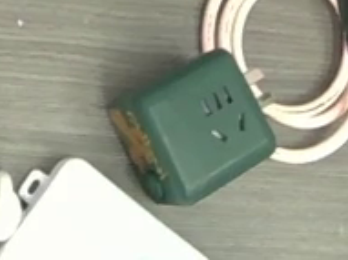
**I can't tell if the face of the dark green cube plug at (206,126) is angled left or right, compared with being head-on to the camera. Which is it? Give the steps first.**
Normal (right, down, forward): [0.30, -0.06, -0.95]
Result: right

